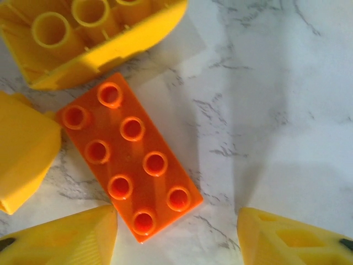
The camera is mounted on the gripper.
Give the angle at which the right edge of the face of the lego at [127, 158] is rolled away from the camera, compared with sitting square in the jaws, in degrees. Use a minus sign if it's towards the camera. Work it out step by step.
Normal (right, down, forward): [0.03, -0.04, -1.00]
Line between the fingertips: [1.00, 0.00, -0.01]
Result: 3
